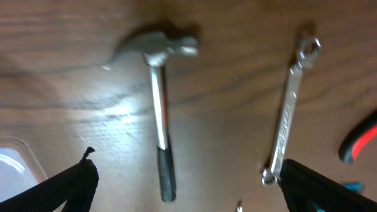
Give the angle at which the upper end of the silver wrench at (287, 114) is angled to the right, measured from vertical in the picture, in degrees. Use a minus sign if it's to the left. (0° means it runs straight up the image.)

14

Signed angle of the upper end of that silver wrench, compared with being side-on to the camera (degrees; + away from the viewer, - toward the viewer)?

-30

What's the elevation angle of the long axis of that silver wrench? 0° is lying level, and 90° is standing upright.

2°

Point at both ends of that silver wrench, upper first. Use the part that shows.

(306, 37) and (269, 187)

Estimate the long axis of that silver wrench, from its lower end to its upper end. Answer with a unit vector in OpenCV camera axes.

x=-0.02, y=-0.89, z=-0.45

